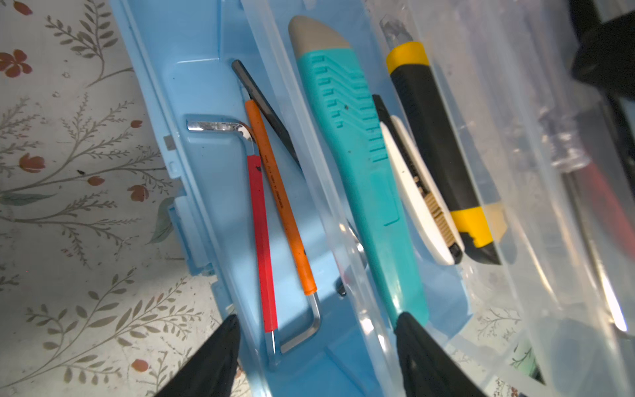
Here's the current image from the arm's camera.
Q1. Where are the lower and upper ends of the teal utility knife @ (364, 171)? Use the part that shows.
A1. (414, 326) and (311, 6)

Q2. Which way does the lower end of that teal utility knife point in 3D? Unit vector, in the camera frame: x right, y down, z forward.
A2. x=0.33, y=0.94, z=0.01

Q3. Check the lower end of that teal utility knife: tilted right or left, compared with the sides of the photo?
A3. right

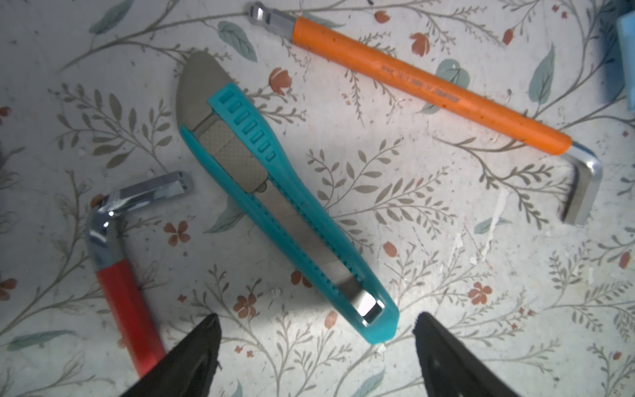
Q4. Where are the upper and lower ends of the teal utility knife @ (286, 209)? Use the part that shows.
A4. (174, 66) and (389, 340)

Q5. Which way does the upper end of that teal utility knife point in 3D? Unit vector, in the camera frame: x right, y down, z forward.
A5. x=-0.61, y=-0.77, z=-0.17

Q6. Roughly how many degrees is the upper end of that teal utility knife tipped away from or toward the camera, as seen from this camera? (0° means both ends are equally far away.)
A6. 10 degrees toward

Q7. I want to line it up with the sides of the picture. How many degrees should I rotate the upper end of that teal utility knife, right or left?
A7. turn it 38 degrees right

